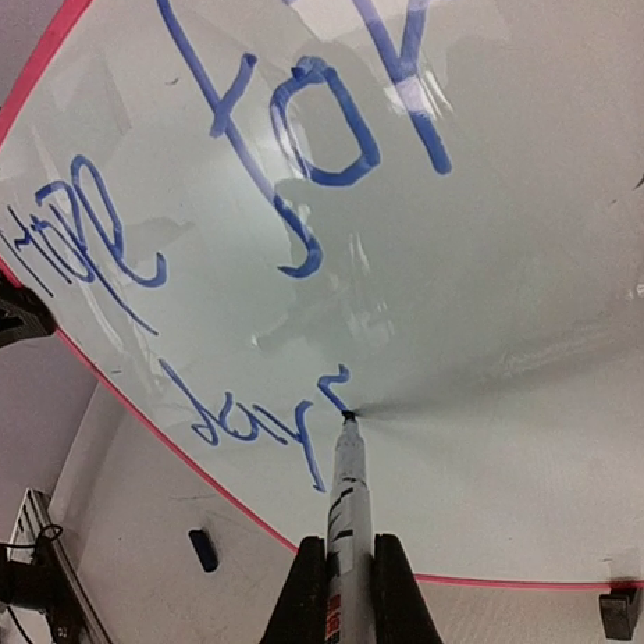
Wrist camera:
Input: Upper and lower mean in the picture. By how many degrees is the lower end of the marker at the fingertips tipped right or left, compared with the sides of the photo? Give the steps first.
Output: Ends: lower [348, 643]; upper [351, 412]
Result: left by 1°
